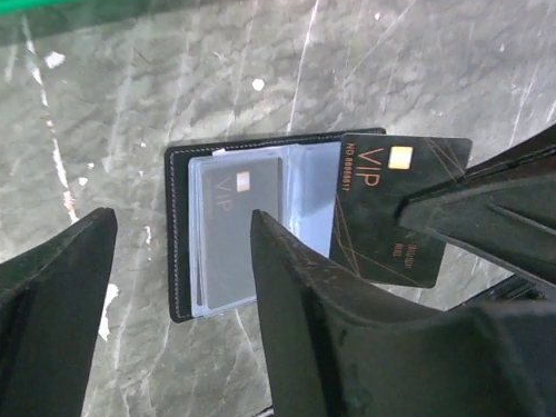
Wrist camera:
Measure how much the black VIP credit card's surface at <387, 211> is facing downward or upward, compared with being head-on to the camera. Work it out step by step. Normal (right, down, forward): (-0.01, 0.51, -0.86)
Result: downward by 32°
